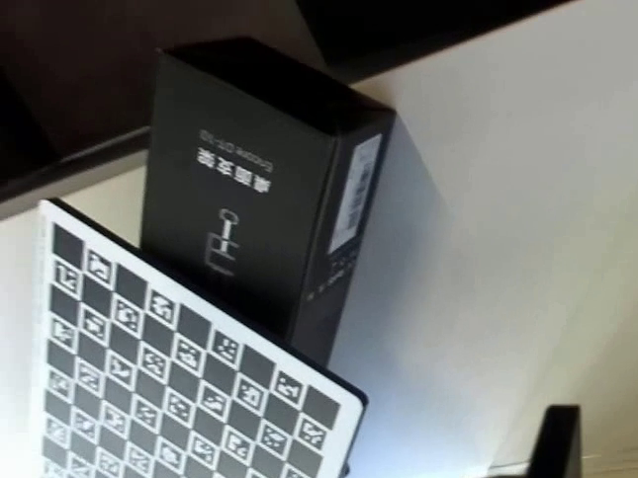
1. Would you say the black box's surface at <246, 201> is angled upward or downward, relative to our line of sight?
Downward
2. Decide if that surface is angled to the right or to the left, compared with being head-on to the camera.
To the left
